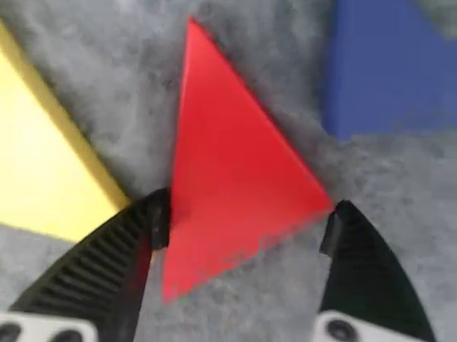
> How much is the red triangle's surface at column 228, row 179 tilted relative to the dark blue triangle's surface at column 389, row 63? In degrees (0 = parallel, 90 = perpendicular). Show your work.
Normal (right, down, forward): [0.06, 0.46, -0.89]
Other normal: [0.08, 0.43, -0.90]
Result: 2 degrees
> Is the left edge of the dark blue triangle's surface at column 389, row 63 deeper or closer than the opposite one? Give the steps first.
Normal (right, down, forward): [0.08, 0.43, -0.90]
Result: Closer
